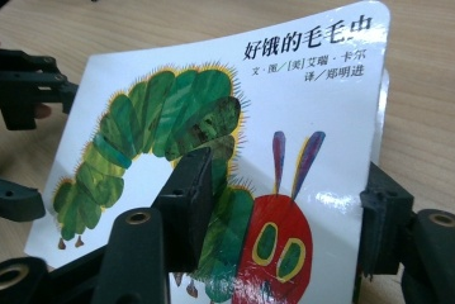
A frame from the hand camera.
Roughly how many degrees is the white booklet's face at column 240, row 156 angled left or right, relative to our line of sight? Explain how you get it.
Normal (right, down, forward): x=-0.53, y=-0.25, z=-0.81
Result: 30° left

